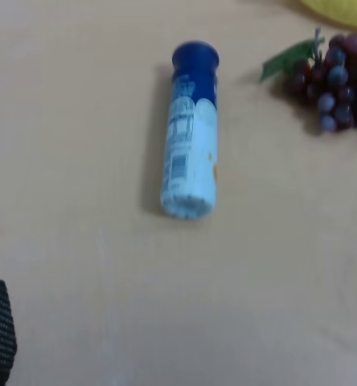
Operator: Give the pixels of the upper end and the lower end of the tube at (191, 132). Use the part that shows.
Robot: (199, 41) and (184, 218)
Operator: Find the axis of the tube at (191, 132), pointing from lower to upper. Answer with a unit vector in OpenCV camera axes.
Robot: (0.08, -0.89, 0.45)
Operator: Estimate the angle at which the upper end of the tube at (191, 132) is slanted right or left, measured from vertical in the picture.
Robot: 5° right
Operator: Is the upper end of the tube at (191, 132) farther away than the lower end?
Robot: Yes
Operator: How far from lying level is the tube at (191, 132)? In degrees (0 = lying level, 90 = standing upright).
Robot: 0°
